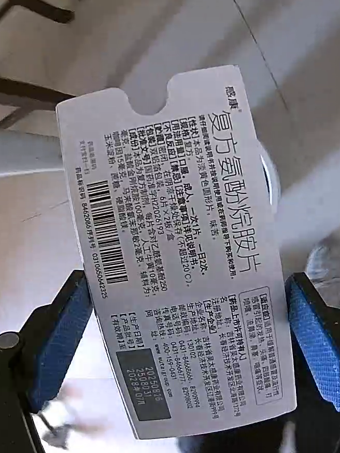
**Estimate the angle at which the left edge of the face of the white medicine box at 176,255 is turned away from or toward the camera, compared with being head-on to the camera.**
0°

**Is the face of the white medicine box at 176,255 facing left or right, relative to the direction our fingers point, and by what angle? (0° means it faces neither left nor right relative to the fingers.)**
2° right

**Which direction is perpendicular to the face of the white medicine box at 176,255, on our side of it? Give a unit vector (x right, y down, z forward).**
x=-0.02, y=0.03, z=-1.00

